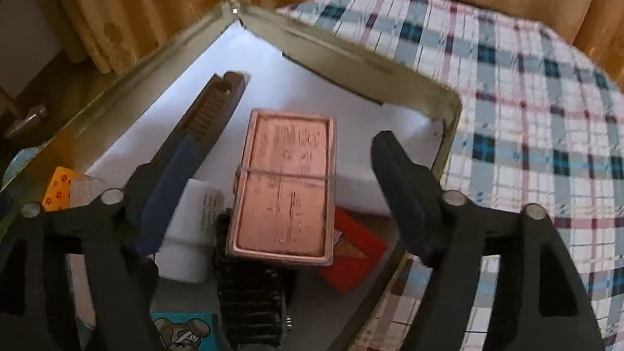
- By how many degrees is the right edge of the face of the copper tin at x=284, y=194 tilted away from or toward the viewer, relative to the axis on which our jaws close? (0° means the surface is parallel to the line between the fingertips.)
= 1 degree toward
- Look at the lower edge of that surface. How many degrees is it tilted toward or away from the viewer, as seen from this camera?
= 19 degrees toward
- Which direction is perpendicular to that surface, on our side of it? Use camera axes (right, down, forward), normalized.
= [0.08, -0.39, -0.92]
